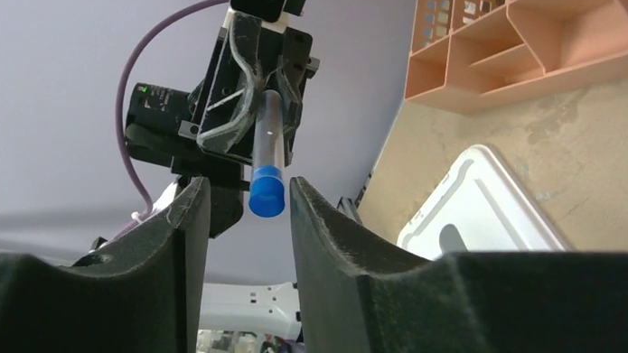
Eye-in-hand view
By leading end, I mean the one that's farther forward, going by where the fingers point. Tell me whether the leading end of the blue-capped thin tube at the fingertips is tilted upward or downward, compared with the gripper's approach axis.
downward
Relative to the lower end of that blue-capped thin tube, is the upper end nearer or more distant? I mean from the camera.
more distant
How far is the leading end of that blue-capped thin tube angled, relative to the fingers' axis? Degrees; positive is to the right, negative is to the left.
3
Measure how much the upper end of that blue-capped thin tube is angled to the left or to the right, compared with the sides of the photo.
3° to the right
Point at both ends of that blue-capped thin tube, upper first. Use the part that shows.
[271, 90] and [265, 216]
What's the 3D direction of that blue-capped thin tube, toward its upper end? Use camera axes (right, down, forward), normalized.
x=-0.06, y=-0.63, z=0.78
